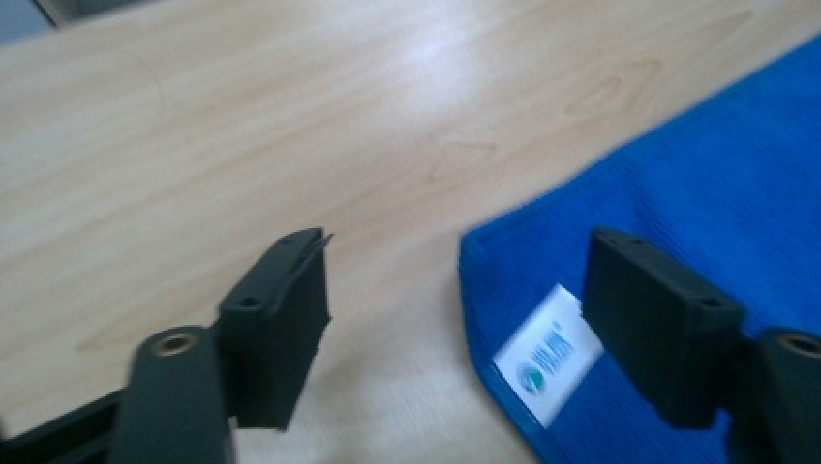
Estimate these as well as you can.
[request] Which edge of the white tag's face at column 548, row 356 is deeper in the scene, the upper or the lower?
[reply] Upper
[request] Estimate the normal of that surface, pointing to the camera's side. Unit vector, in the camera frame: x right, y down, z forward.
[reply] (-0.02, -0.52, -0.86)
